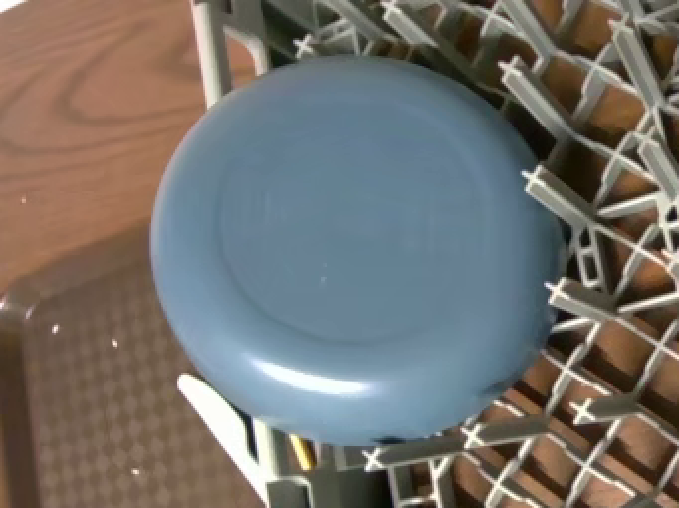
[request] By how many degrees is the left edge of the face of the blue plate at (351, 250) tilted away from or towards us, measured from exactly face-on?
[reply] Away by 14°.
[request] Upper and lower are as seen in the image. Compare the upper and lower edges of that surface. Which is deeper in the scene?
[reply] Upper.
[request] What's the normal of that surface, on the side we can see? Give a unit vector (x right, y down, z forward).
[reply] [-0.24, -0.28, -0.93]
